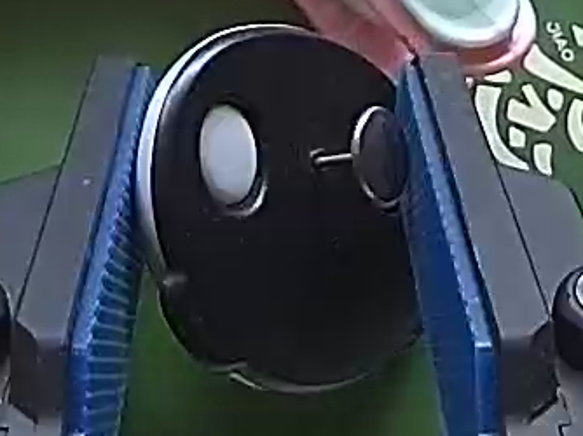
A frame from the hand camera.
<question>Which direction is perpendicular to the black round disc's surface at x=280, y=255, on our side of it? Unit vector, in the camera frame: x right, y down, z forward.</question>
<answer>[0.47, 0.15, -0.87]</answer>
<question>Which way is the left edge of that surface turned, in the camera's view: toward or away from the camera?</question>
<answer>toward</answer>
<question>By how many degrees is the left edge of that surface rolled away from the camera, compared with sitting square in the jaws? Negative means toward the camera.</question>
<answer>-26</answer>
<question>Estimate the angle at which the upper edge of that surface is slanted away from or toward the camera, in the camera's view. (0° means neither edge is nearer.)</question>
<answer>12° toward</answer>
